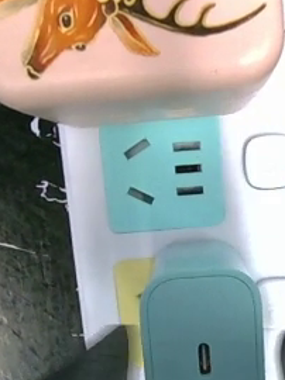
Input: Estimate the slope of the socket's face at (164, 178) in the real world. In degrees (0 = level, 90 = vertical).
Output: 7°.
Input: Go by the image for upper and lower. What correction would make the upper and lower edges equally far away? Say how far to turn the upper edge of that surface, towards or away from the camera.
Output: Turn it away from the camera by 2°.
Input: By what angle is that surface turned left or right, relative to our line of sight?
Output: Left by 1°.
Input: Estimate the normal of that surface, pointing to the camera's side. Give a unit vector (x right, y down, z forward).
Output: (-0.06, 0.05, -1.00)
